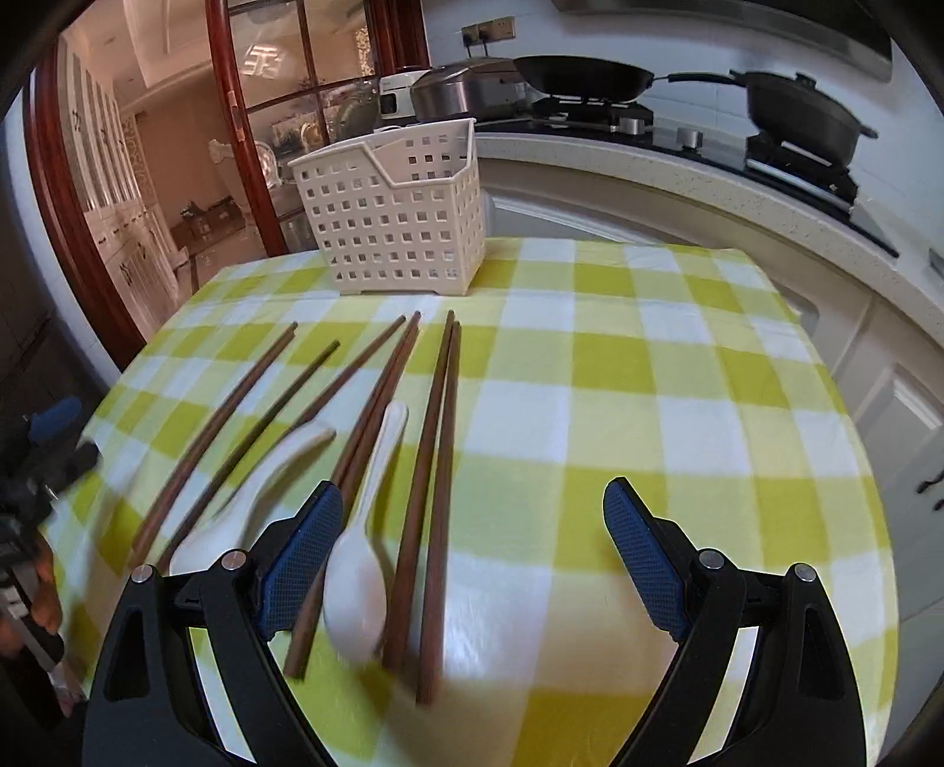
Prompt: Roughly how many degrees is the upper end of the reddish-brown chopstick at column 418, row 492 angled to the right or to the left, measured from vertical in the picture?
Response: 10° to the right

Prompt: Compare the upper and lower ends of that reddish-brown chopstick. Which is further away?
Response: The upper end

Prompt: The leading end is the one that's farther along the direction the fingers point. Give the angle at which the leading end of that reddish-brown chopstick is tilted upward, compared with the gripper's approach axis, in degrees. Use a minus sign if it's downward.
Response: 32

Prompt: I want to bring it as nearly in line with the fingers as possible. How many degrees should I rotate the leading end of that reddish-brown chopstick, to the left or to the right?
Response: Turn it 5° to the left

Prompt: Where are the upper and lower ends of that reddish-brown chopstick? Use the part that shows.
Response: column 452, row 310 and column 391, row 671

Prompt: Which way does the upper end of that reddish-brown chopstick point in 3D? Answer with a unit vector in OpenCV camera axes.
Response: x=0.07, y=-0.72, z=0.69

